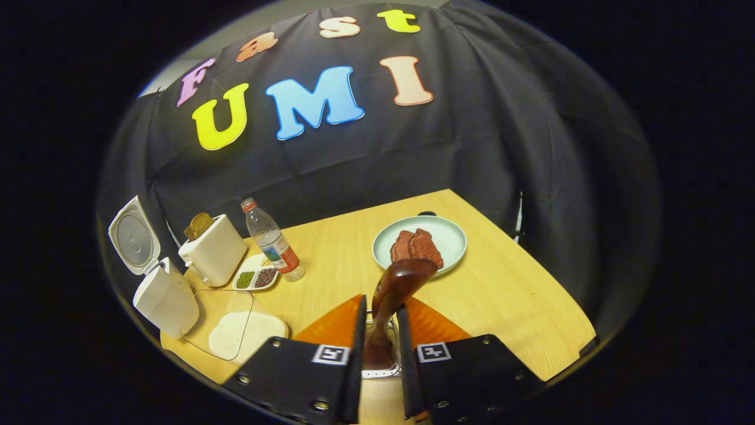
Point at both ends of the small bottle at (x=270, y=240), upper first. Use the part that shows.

(x=246, y=199) and (x=298, y=279)

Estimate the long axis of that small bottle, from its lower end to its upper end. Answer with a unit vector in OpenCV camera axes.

(-0.28, -0.87, -0.40)

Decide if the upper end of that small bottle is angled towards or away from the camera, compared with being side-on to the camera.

Towards the camera

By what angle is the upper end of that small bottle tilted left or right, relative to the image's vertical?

Left by 33°

